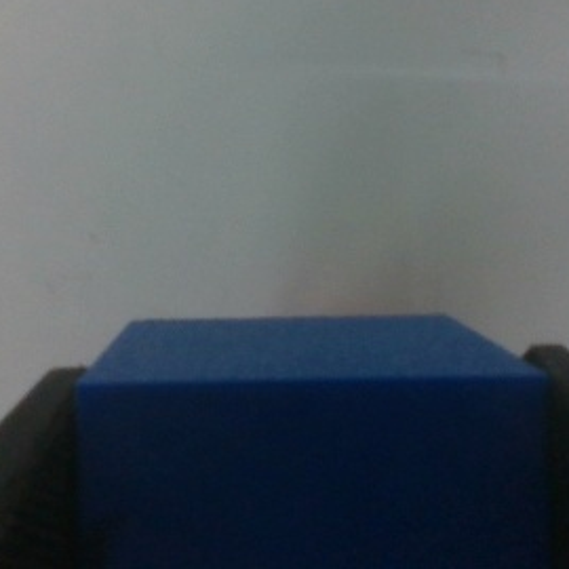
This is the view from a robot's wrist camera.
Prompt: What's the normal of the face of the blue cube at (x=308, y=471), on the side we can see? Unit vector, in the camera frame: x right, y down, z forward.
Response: (0.08, 0.02, -1.00)

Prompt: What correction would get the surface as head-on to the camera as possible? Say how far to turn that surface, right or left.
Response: Turn it 6° left

